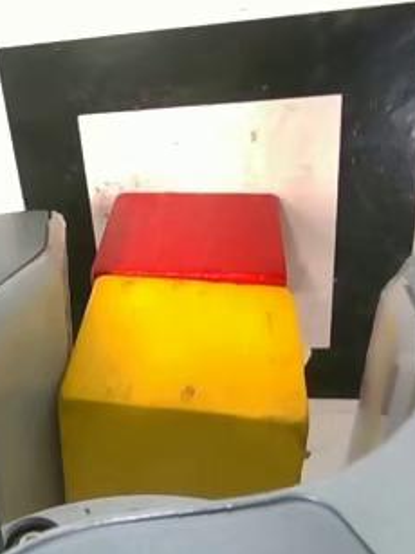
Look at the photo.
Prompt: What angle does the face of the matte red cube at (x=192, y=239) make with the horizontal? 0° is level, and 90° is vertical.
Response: 89 degrees

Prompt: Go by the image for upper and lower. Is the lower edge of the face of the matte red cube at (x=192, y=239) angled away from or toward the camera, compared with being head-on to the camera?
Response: toward the camera

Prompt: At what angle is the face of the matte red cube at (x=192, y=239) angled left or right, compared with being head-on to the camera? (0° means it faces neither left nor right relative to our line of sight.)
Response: 0 degrees

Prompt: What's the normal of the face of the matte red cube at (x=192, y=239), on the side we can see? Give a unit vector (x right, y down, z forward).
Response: x=0.02, y=-0.87, z=-0.49

